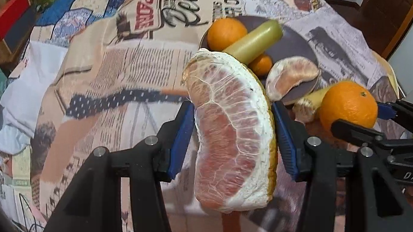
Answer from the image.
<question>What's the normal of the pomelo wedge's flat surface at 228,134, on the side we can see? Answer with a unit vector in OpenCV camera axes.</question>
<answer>x=-0.48, y=-0.19, z=-0.86</answer>
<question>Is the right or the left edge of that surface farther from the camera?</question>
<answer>Left.</answer>
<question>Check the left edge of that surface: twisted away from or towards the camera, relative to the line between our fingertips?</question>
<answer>Away.</answer>
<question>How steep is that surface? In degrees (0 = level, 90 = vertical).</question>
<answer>33°.</answer>
